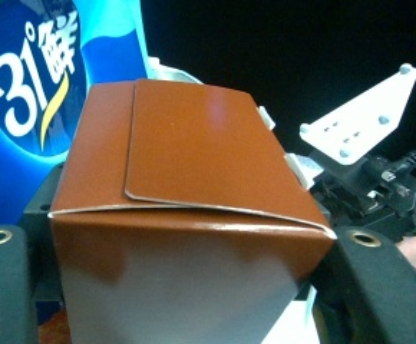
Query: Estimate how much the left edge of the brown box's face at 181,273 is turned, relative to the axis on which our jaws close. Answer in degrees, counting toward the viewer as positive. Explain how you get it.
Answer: Normal (right, down, forward): [0.15, 0.59, -0.79]
Line between the fingertips: [0.97, 0.00, 0.24]
Result: -2
